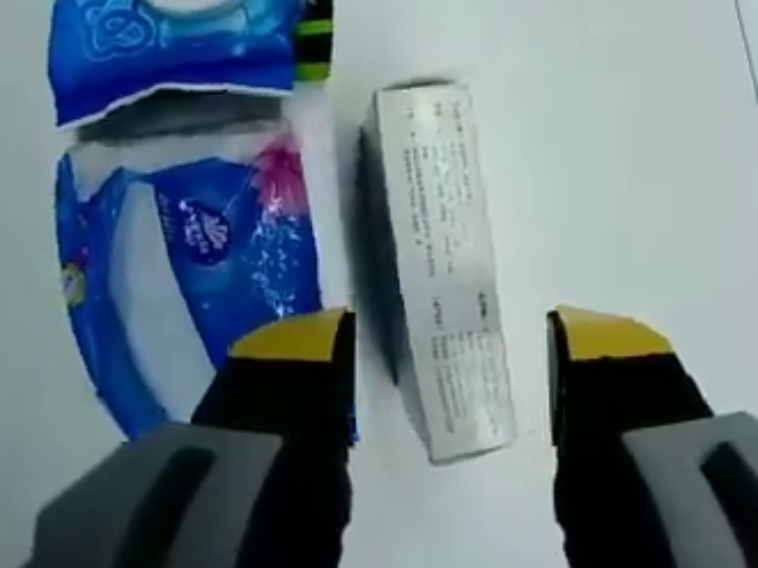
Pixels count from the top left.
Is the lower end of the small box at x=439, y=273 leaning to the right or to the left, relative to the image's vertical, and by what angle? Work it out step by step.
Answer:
Ends: lower x=475, y=456; upper x=407, y=86
Result: 10 degrees to the right.
